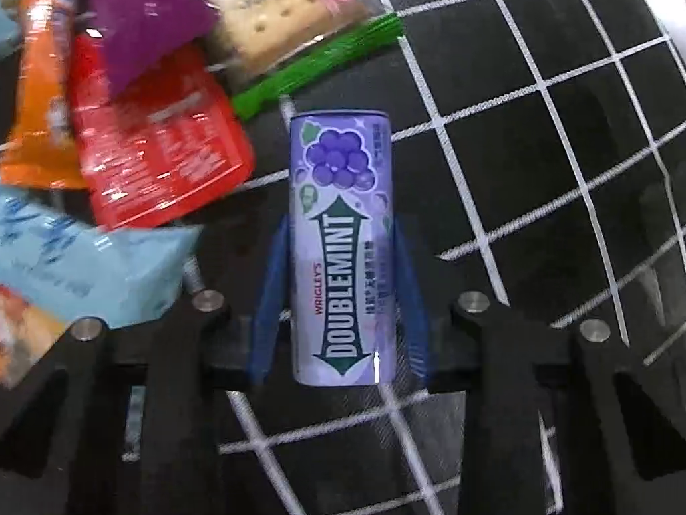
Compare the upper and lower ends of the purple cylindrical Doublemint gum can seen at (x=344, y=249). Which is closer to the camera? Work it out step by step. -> Ends: lower (x=349, y=387); upper (x=339, y=110)
Axis, upper to lower (right, down, forward): (0.04, 0.99, 0.15)
Result: Upper
